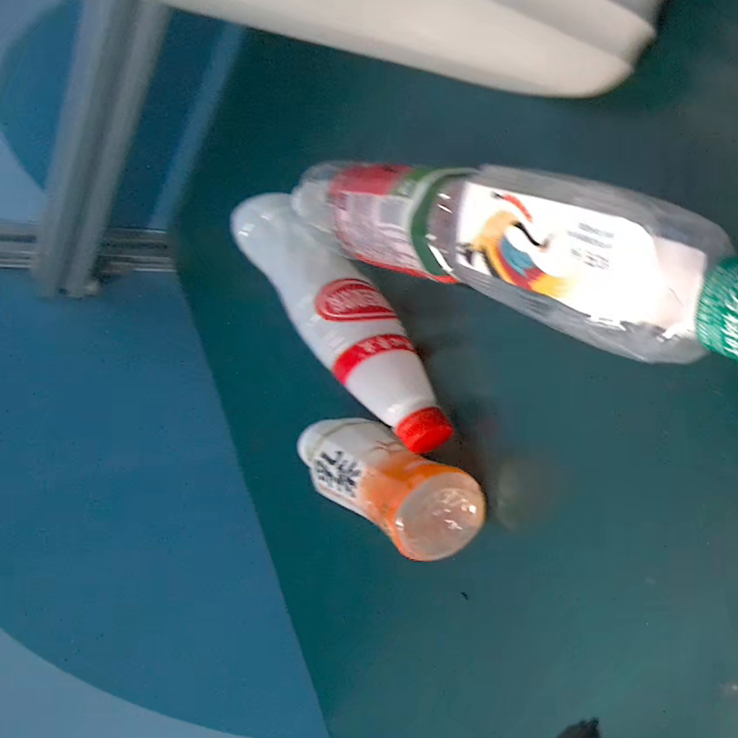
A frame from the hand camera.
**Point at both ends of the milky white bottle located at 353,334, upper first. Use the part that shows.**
250,198 and 438,446

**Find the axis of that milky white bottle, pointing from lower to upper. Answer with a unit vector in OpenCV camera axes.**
x=-0.47, y=-0.75, z=0.46

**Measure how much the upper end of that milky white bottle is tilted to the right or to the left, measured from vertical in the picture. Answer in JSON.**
{"direction": "left", "degrees": 37}

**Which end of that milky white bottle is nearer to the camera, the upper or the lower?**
lower

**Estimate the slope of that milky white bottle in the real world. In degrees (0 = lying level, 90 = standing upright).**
10°

